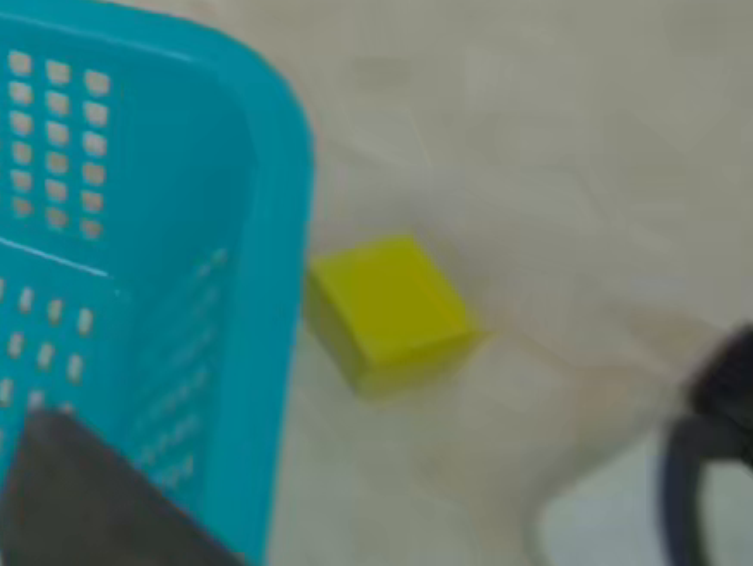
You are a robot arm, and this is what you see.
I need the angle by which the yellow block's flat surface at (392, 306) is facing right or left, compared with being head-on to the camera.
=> 7 degrees right
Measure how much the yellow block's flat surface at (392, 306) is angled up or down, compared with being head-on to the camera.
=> 19 degrees up
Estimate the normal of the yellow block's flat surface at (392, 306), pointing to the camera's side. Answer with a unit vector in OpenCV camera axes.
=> [0.11, -0.34, -0.93]
